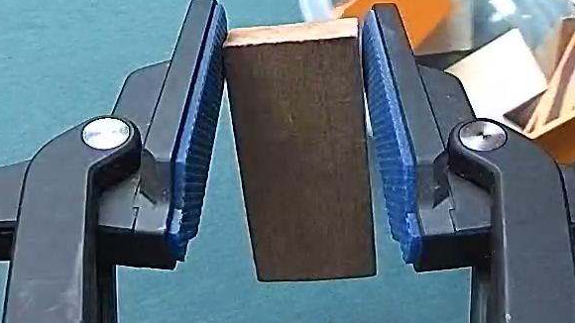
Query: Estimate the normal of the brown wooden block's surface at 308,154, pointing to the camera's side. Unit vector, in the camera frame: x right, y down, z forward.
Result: x=-0.10, y=0.36, z=-0.93
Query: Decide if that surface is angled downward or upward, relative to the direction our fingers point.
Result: upward
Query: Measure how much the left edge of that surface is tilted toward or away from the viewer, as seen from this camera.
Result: away from the viewer by 4°
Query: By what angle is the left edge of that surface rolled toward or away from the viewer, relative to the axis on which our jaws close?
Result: away from the viewer by 6°
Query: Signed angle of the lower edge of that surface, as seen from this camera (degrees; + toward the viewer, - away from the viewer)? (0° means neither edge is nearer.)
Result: -20
